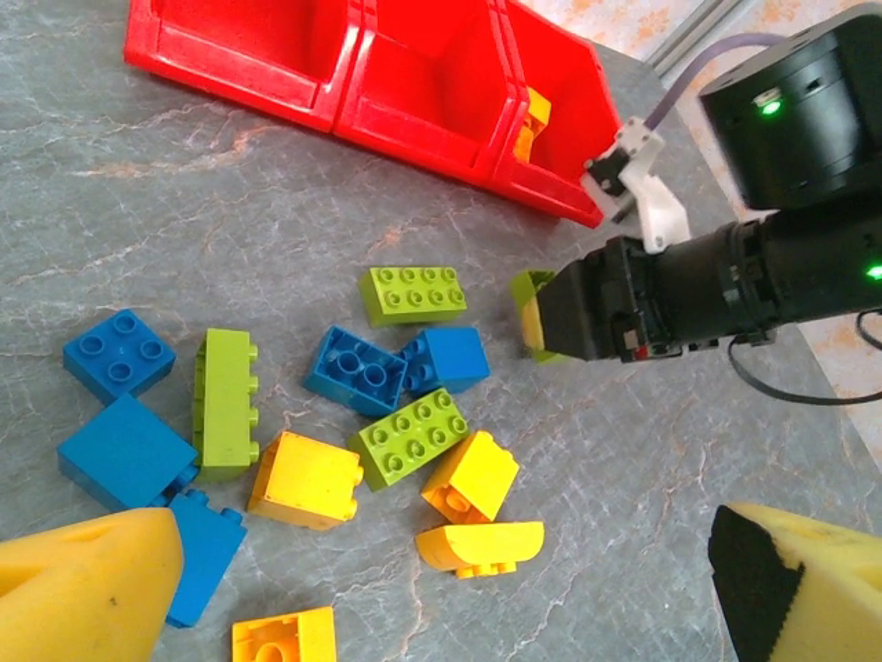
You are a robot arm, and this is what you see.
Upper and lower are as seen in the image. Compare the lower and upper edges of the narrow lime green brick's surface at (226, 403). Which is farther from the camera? The upper edge
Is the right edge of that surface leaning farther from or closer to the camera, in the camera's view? Farther from the camera
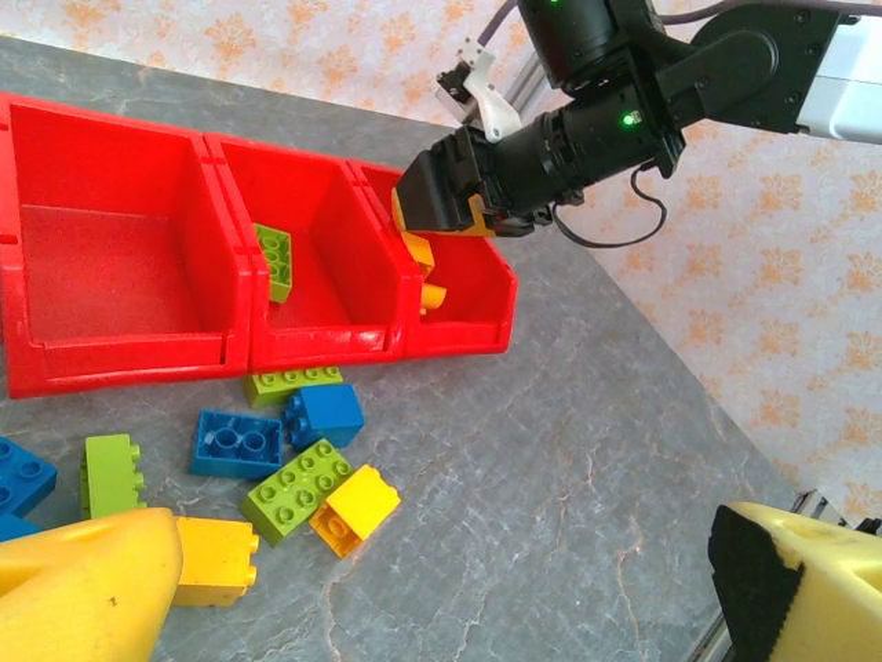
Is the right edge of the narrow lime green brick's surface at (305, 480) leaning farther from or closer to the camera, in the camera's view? Farther from the camera
